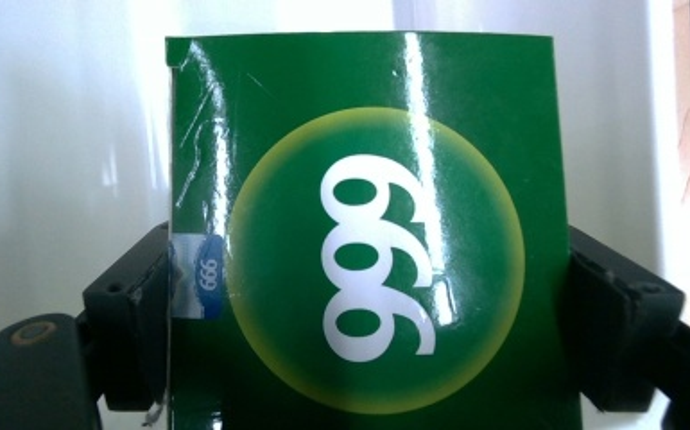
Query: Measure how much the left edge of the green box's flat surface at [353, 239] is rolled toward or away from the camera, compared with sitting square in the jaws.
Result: toward by 1°
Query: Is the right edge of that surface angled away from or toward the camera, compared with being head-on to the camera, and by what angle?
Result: away by 5°
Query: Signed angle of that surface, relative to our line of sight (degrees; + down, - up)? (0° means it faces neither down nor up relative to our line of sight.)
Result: 0
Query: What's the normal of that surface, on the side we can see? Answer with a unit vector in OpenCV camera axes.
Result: [0.07, -0.05, -1.00]
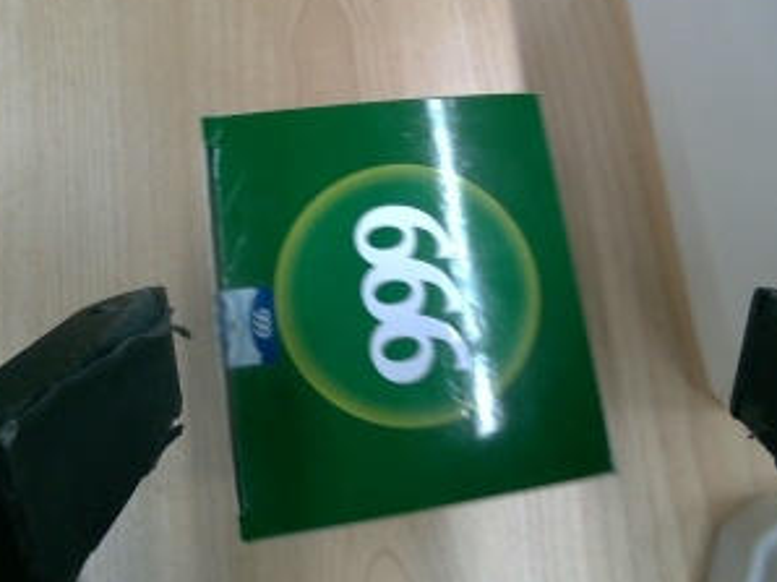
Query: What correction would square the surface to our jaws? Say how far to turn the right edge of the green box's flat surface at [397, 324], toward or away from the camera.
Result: turn it toward the camera by 6°
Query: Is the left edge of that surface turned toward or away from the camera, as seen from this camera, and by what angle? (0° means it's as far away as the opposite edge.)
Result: toward by 5°
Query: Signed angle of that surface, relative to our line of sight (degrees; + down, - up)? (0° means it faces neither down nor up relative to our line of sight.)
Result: -6
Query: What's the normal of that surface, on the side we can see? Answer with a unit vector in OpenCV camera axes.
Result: [0.08, -0.17, -0.98]
